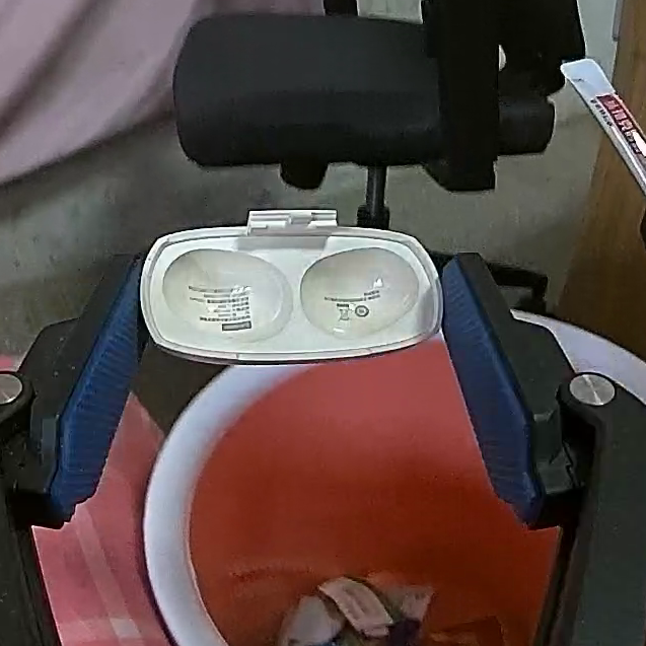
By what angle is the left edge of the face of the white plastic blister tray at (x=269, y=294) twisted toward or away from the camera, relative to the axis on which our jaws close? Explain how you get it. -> Normal (right, down, forward): (0.15, 0.07, -0.99)
Line between the fingertips: (1.00, -0.01, 0.06)
Result: 5° toward
